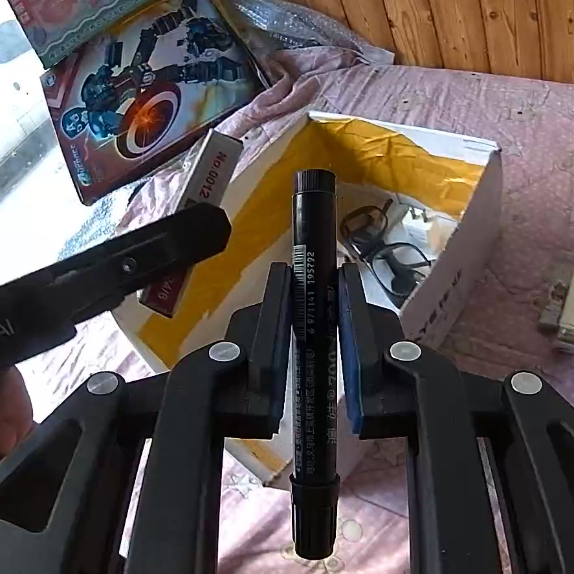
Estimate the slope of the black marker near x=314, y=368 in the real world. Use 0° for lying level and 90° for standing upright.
30°
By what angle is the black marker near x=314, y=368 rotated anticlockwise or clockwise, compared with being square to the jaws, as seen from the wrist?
1° anticlockwise
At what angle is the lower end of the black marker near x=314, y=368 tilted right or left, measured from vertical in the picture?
0°
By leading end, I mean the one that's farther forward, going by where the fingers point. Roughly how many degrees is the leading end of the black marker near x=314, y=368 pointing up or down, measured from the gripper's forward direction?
58° up
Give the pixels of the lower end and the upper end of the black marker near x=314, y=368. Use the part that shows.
x=316, y=560 and x=313, y=169
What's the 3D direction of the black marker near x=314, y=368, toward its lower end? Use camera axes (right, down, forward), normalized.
(0.00, 1.00, -0.02)
